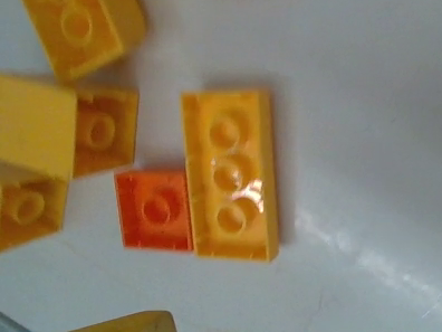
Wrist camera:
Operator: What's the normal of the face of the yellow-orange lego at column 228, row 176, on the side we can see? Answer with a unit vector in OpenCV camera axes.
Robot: x=-0.49, y=0.17, z=-0.85
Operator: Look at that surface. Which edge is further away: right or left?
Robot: The left edge
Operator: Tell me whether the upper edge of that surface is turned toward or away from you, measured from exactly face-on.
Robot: Toward me
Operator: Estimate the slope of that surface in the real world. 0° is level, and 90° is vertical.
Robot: 0 degrees
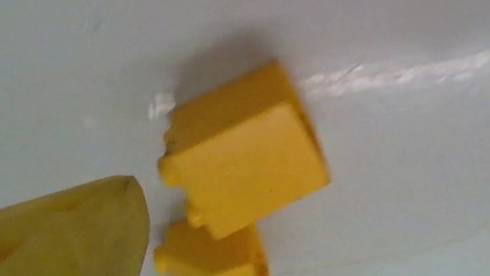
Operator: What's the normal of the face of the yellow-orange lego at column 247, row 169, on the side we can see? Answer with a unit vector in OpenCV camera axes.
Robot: x=0.04, y=0.48, z=-0.88
